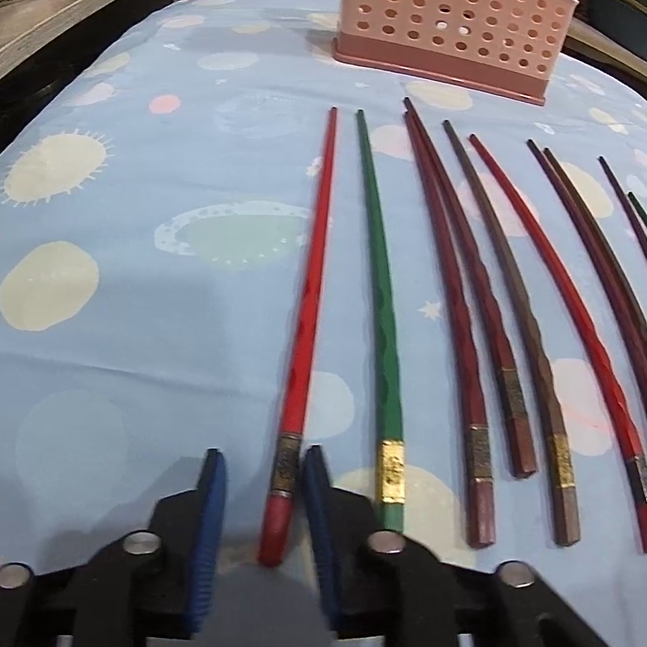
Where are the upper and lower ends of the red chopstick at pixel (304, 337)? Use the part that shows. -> (333, 107) and (268, 566)
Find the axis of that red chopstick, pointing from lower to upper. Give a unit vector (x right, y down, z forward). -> x=0.10, y=-0.82, z=0.56
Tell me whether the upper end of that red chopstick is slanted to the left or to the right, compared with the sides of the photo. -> to the right
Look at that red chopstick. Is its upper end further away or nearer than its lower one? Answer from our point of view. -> further away
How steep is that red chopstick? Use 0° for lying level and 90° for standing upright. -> 0°
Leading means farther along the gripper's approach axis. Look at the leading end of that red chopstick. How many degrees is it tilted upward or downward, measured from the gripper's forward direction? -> 44° upward
